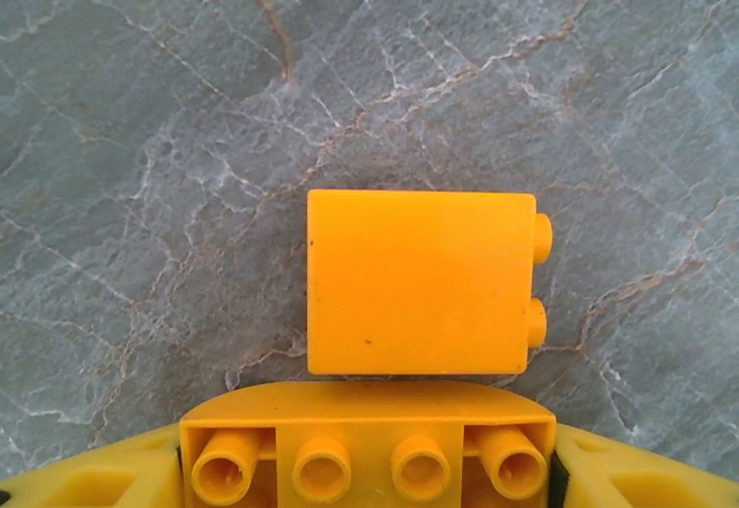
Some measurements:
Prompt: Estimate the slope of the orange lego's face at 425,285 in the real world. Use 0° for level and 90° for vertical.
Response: 1 deg

